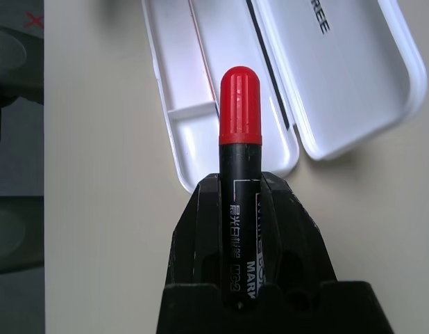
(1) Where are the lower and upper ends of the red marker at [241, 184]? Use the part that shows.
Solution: [241, 307] and [240, 67]
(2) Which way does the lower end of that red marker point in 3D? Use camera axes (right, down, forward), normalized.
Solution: [-0.01, 0.99, -0.13]
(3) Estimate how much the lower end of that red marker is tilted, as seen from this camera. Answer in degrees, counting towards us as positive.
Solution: 5
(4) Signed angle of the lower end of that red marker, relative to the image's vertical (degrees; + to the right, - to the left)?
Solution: 0
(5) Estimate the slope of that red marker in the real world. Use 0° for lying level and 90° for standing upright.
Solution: 5 deg
